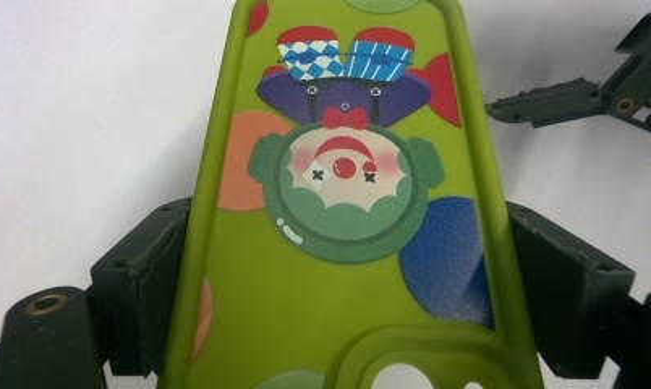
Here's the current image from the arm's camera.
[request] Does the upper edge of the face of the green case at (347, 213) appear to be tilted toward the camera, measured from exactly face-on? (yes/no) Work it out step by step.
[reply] Normal (right, down, forward): (0.05, -0.42, -0.91)
Result: no
